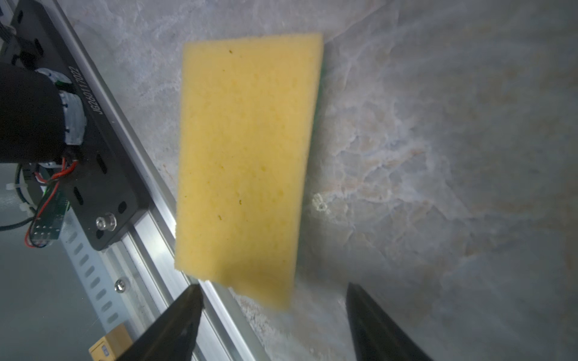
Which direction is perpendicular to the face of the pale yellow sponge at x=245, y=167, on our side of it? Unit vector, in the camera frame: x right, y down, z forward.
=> [-0.29, 0.07, -0.96]
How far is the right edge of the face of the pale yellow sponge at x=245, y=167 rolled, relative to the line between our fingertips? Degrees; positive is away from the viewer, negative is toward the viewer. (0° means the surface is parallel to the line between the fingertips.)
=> -21
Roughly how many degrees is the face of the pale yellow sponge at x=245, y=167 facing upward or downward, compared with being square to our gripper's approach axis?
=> 22° up.
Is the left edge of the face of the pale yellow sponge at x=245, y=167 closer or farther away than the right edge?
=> Farther away.
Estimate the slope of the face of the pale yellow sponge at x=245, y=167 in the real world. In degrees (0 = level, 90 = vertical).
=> 1°.
